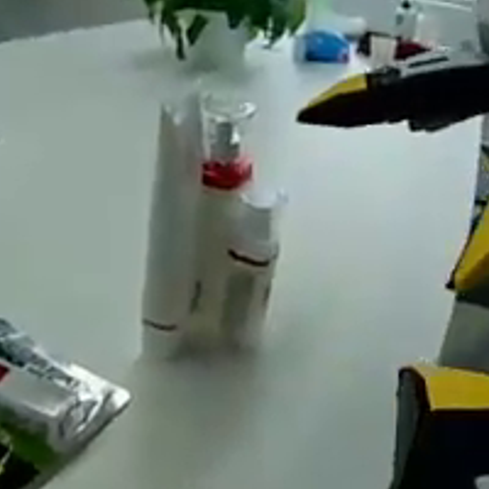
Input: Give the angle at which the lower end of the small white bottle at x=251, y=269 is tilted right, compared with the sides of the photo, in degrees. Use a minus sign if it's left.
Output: -10
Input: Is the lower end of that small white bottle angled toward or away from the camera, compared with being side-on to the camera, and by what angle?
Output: 35 degrees away.
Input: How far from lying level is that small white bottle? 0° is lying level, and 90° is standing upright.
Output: 89 degrees.
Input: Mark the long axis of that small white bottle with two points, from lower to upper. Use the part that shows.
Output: x=236, y=348 and x=263, y=189
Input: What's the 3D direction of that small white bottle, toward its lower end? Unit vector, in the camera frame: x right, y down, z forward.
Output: [-0.11, 0.84, 0.53]
